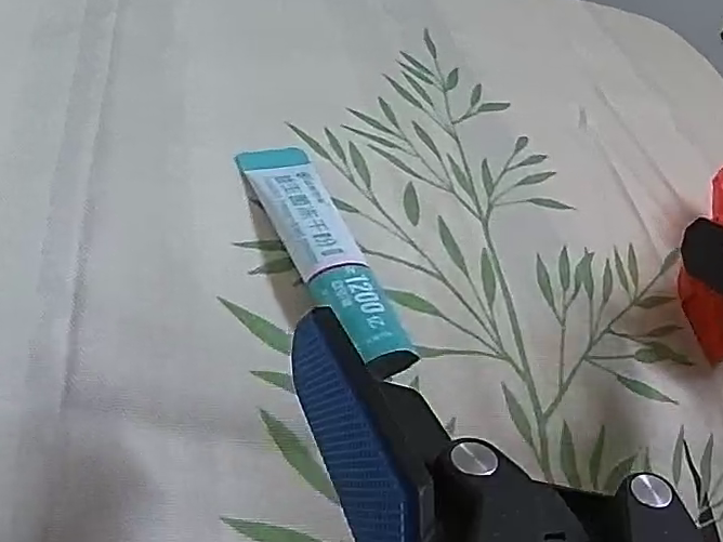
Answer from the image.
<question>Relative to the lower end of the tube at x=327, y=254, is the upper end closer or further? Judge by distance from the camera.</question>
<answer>Further.</answer>
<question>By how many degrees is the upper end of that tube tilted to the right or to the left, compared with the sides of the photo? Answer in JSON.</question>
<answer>{"direction": "left", "degrees": 32}</answer>
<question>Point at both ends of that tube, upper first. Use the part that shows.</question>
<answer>x=256, y=142 and x=395, y=368</answer>
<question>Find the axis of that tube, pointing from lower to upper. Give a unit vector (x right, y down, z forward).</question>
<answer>(-0.43, -0.65, 0.62)</answer>
